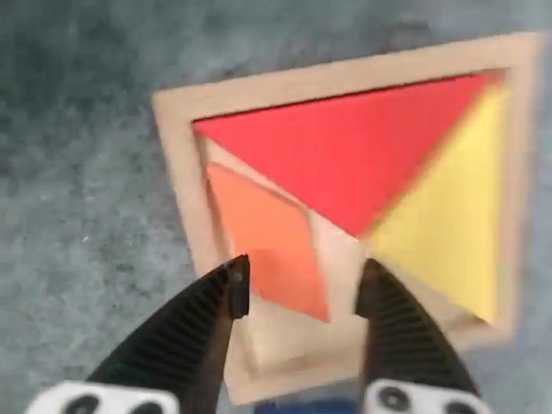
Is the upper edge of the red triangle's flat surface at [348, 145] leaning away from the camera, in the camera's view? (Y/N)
N
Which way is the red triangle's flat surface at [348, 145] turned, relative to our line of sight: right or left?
right
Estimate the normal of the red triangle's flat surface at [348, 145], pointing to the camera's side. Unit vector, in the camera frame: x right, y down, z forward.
(0.13, 0.38, -0.92)
